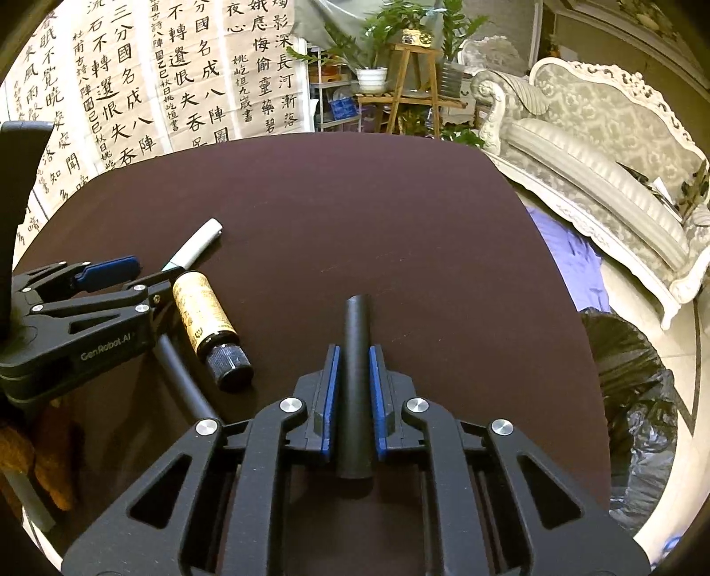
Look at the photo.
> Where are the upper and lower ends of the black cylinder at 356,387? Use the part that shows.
357,294 and 354,479
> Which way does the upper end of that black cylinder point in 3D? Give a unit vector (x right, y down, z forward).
x=0.02, y=-0.75, z=0.66
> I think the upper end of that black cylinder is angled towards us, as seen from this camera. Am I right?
no
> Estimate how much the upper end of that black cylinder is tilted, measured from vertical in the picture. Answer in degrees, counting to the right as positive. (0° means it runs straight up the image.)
1
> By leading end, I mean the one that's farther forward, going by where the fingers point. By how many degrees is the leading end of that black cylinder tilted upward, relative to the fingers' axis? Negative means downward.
34
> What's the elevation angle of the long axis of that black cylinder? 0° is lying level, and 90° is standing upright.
2°
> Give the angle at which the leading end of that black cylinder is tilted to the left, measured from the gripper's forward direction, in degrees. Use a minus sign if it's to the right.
-1
